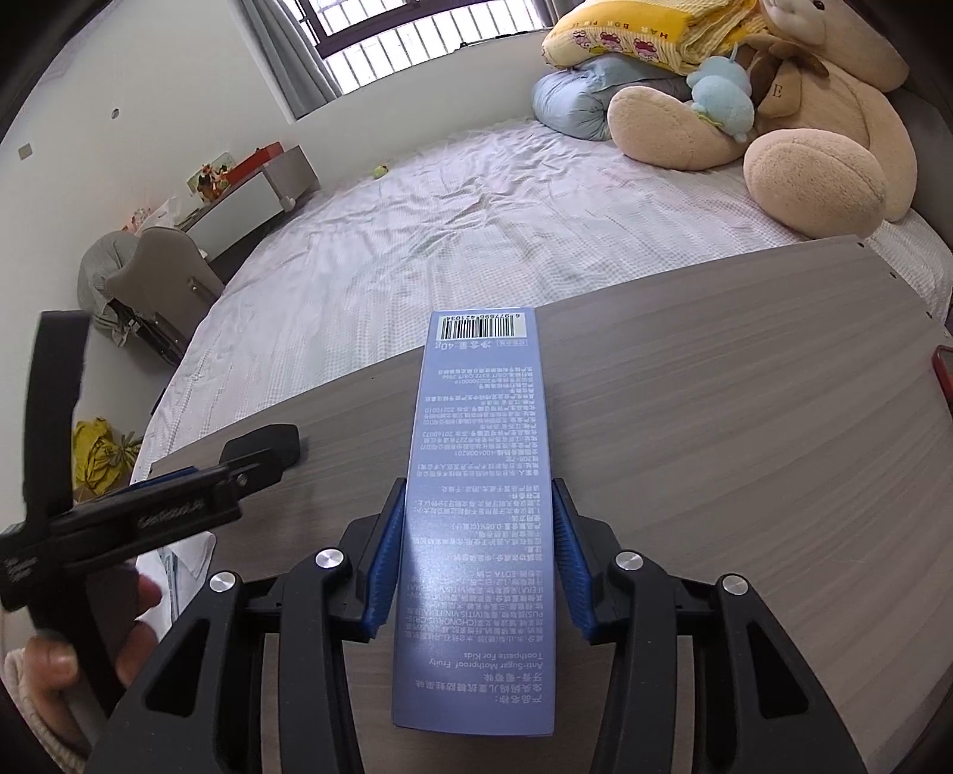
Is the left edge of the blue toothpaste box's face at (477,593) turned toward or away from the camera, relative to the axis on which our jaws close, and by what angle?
Away from the camera by 7°.

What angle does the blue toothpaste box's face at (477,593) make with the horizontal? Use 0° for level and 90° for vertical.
11°.

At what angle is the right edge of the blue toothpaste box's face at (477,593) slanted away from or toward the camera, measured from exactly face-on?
Toward the camera by 7°.

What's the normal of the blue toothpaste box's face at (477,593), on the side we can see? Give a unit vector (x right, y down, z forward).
x=-0.13, y=-0.61, z=-0.78

